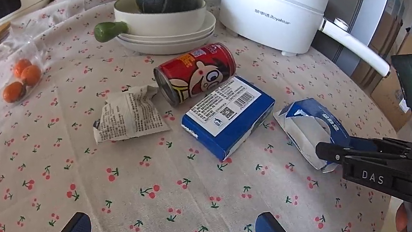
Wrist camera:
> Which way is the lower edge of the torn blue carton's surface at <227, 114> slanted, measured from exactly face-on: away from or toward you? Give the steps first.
Normal (right, down, forward): x=0.01, y=-0.60, z=-0.80
Result: toward
